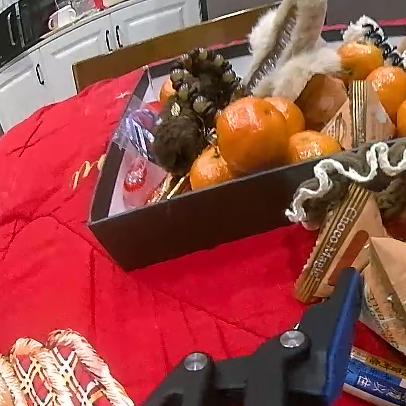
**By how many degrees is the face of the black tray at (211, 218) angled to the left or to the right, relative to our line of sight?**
5 degrees to the right

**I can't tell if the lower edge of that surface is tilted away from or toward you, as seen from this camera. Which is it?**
away from me

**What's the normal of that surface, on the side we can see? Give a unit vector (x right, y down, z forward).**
[0.04, 0.68, -0.74]

